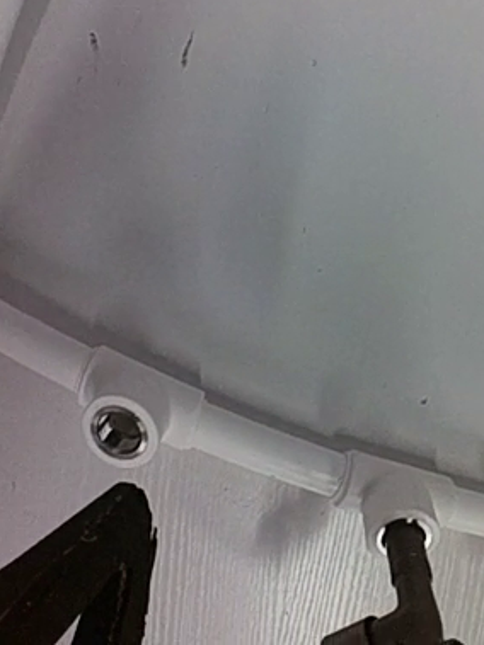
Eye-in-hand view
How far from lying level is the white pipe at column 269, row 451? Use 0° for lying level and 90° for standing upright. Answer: 5 degrees.
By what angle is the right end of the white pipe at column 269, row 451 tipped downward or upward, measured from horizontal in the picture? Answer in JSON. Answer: {"direction": "down", "degrees": 21}
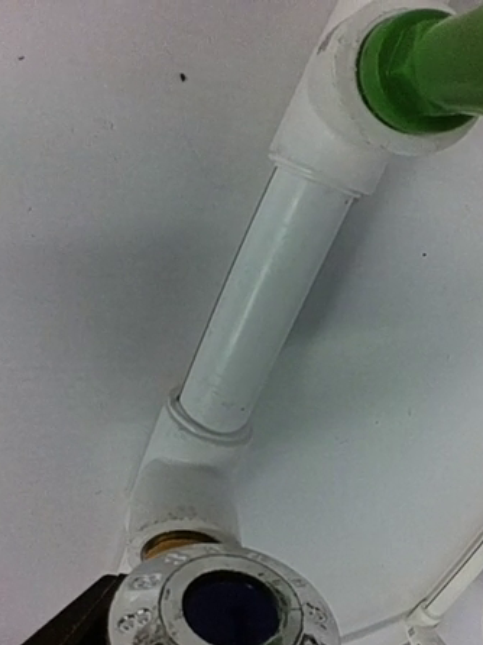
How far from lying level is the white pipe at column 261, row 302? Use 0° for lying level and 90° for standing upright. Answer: 1 degree.
